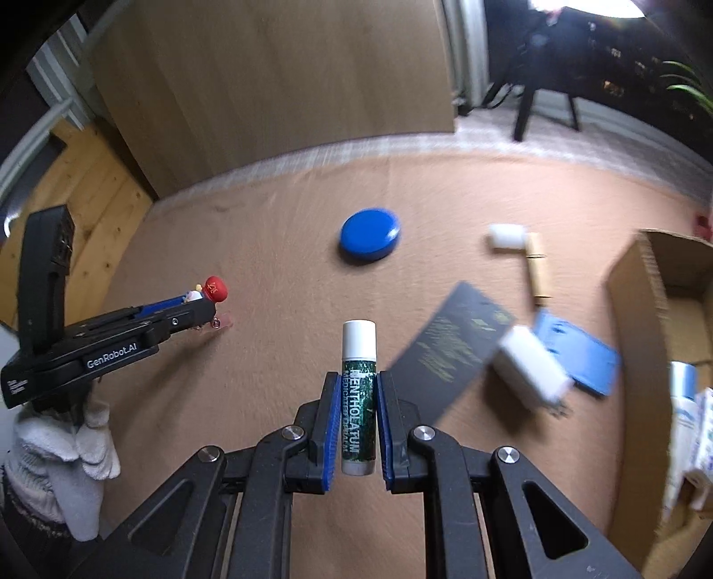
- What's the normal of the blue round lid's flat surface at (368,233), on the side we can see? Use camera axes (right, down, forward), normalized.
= [-0.25, -0.44, -0.86]
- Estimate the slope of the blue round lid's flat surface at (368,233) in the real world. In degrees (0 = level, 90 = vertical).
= 2°
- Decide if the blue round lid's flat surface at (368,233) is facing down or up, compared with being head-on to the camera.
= up
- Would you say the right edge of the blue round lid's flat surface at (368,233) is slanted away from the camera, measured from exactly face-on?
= no
